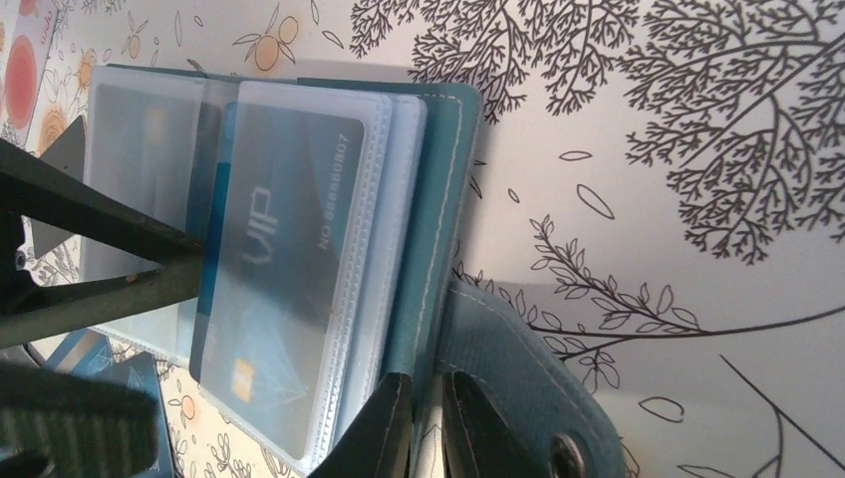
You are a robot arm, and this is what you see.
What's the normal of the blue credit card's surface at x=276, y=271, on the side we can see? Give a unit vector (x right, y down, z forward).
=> [-0.52, 0.03, -0.85]
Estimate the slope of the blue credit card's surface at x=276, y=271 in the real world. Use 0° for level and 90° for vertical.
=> 2°
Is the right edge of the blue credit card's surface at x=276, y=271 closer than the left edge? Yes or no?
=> yes
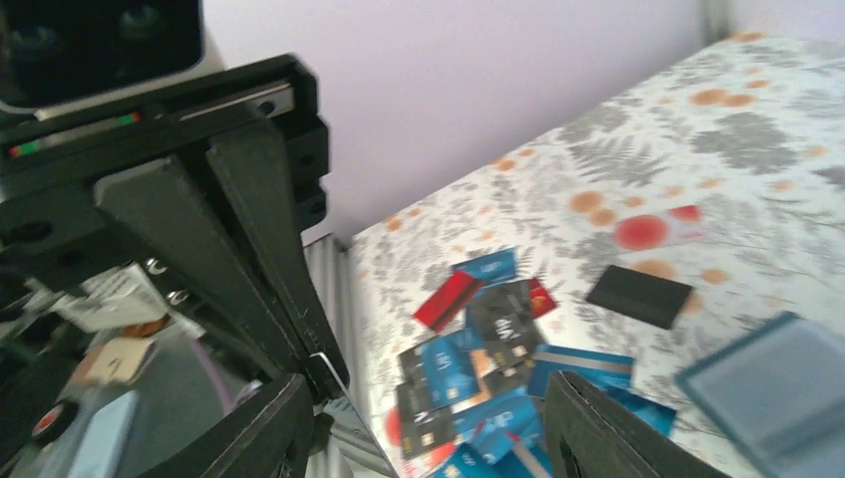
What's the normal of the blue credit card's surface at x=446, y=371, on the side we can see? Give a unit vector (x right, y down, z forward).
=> [-0.42, -0.73, -0.54]
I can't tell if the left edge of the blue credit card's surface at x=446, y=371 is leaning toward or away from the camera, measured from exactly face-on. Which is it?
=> away
